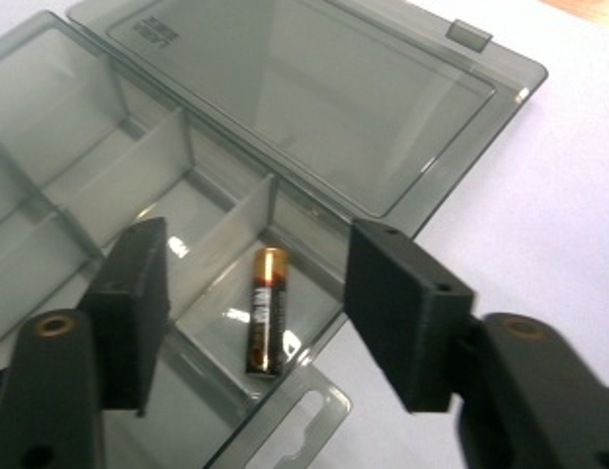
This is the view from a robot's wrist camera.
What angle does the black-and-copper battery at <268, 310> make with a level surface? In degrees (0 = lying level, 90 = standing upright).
2 deg.
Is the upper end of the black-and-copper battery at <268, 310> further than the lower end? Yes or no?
Yes.
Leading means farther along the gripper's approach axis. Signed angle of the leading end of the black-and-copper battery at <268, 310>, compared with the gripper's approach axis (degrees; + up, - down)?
46
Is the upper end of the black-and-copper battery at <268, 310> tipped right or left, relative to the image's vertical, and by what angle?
4 deg right.
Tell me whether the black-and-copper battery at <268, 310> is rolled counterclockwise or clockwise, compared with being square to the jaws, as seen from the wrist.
Clockwise.
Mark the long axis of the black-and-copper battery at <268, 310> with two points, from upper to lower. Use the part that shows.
<273, 248> and <263, 375>
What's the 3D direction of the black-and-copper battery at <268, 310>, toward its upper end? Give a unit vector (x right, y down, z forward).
x=0.03, y=-0.89, z=0.46
